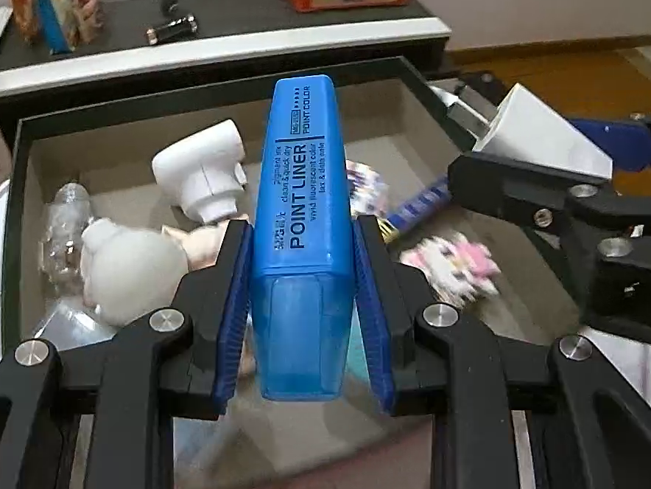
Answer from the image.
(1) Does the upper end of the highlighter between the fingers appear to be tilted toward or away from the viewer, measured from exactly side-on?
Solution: Away.
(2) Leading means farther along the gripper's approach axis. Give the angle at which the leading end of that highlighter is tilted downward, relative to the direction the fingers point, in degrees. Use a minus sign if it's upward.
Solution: -30
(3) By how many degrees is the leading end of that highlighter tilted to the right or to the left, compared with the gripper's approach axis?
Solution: 1° right.
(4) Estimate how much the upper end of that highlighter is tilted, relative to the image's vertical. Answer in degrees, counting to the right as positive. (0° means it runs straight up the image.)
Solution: 0
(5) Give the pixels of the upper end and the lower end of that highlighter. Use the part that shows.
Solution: (x=303, y=75) and (x=304, y=401)
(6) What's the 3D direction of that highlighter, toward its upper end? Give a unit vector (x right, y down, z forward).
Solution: x=-0.03, y=-0.88, z=0.47
